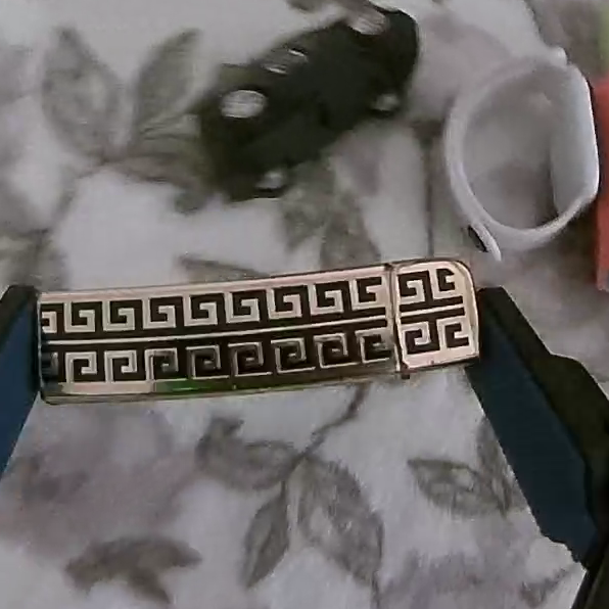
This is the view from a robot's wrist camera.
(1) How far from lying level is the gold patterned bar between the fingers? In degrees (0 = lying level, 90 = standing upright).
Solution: 0 degrees.
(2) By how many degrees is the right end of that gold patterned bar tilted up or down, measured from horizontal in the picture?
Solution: Up by 5 degrees.
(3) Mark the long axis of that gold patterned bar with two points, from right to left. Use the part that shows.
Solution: 476,308 and 37,347
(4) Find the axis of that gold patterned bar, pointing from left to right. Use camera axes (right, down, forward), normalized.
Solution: x=0.99, y=-0.10, z=0.06
